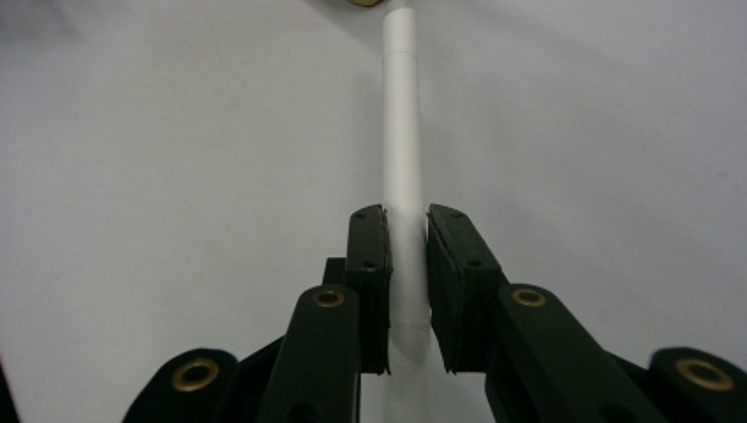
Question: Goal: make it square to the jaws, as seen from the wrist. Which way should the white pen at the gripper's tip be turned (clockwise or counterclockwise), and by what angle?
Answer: Turn it CW by 1°

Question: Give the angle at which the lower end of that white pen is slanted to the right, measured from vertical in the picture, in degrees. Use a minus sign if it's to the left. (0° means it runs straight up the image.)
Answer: 3

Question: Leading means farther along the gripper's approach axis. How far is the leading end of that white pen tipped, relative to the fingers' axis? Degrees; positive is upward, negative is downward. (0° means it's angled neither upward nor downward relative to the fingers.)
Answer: 52

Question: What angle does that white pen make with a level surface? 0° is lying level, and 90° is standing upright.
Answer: 3°

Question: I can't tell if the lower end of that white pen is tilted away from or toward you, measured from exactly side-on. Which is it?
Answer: Toward

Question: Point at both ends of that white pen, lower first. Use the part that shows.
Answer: <415, 422> and <396, 0>

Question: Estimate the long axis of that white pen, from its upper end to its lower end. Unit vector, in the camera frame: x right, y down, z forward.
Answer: [0.01, 0.94, -0.35]

